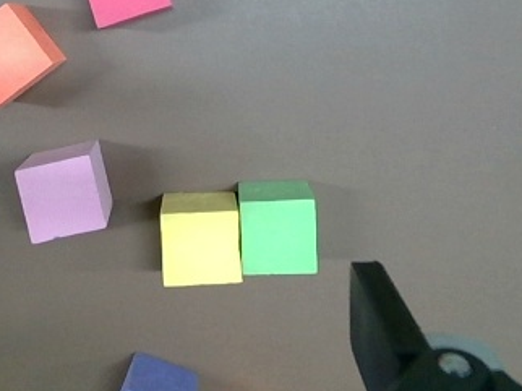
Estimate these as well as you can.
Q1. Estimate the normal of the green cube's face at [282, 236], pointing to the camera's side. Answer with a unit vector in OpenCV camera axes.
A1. x=0.06, y=0.25, z=-0.97

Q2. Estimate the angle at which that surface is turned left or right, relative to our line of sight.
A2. 6 degrees right

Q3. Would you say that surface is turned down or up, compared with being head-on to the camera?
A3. down

